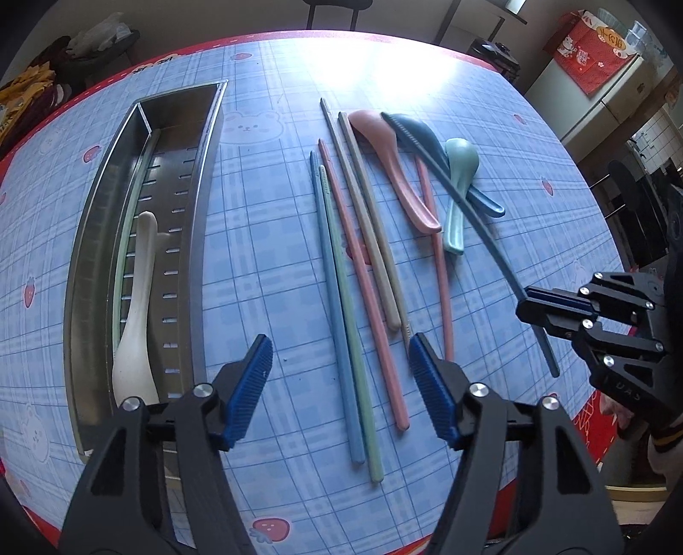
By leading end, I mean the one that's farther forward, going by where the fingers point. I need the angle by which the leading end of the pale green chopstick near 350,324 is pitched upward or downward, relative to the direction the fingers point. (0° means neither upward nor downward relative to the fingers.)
58 degrees up.
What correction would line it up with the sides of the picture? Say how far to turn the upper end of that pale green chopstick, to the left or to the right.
Turn it 10 degrees right.
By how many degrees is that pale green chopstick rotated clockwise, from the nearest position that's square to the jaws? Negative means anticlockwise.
-12
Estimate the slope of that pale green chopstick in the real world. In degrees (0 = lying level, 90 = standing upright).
0 degrees.
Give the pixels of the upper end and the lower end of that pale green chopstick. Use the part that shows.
322,164 and 378,482
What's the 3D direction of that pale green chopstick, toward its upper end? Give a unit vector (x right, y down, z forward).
(-0.17, -0.95, 0.27)
